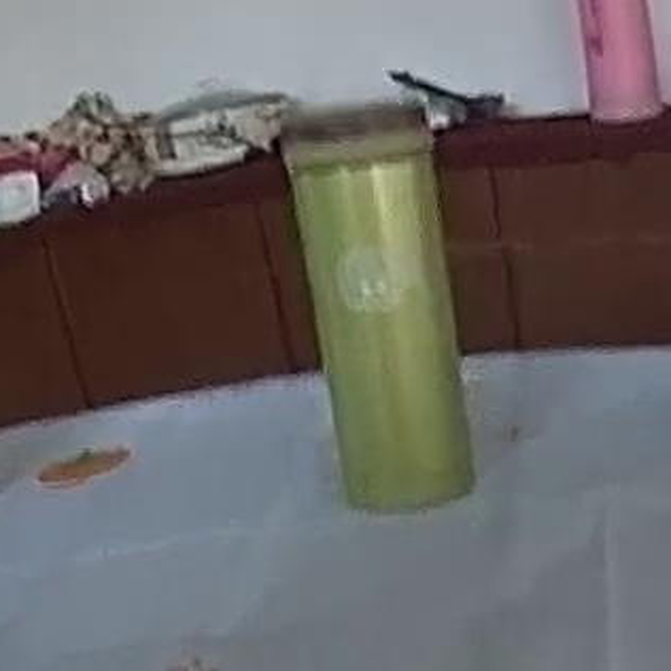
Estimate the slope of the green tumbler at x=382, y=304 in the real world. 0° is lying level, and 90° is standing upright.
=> 89°.
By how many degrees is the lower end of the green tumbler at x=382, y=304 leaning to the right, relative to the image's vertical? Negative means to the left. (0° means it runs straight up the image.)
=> 8
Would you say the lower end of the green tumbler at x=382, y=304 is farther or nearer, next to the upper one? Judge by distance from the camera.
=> Farther.
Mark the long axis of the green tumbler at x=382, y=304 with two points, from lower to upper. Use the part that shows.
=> x=411, y=508 and x=352, y=102
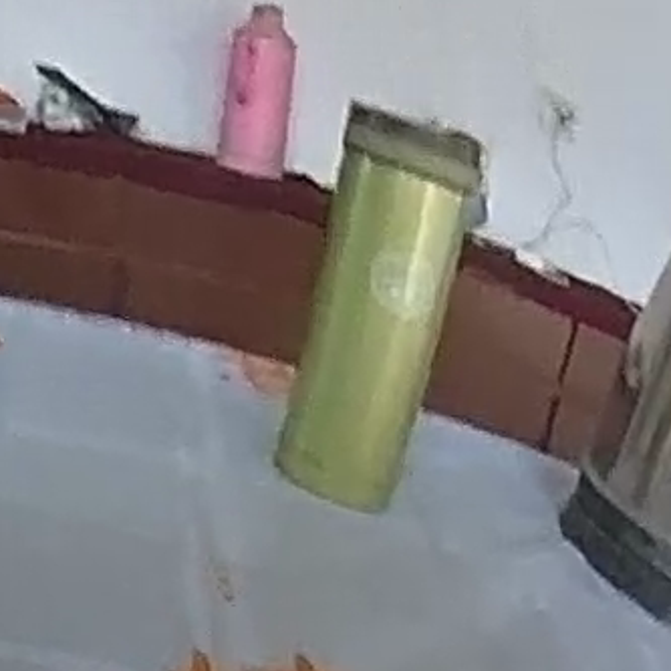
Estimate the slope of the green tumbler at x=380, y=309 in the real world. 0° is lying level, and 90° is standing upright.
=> 89°.
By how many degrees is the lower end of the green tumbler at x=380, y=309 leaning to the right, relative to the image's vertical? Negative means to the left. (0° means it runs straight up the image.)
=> -14
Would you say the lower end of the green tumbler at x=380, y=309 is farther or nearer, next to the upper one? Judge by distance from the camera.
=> Farther.
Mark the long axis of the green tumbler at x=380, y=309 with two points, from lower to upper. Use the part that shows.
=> x=328, y=501 and x=422, y=117
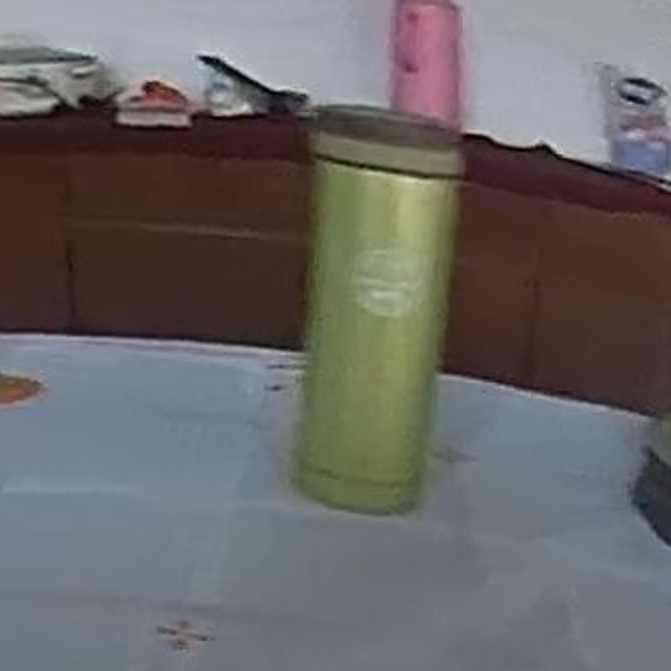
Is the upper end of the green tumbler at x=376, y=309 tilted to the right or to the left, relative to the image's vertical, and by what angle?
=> Right by 8°.
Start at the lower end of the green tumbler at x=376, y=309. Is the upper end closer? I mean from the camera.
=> Yes.
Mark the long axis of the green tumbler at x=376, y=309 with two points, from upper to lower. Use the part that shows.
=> x=399, y=113 and x=346, y=508
